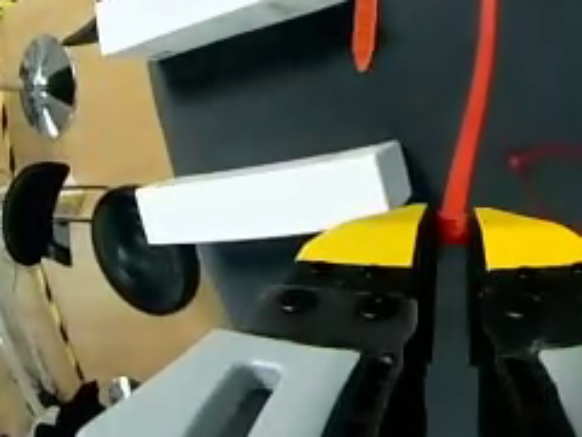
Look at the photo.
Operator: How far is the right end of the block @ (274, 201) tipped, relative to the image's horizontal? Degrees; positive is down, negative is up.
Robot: -9
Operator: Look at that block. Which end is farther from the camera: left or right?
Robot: the left end
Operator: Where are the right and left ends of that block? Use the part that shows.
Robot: (408, 174) and (140, 219)
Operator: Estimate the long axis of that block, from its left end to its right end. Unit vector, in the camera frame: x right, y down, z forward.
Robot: (0.89, -0.17, -0.43)
